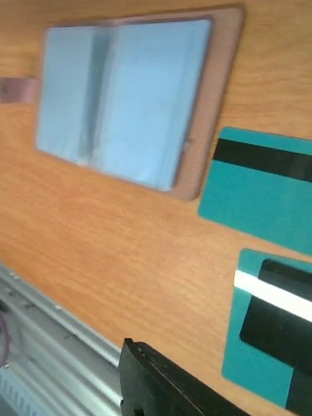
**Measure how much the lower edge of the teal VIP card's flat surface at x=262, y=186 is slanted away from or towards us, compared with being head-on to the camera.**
away by 6 degrees

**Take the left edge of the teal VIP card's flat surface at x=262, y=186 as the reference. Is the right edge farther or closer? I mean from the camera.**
closer

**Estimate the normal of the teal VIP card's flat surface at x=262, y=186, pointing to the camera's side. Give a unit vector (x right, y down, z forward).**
x=-0.56, y=0.14, z=-0.82

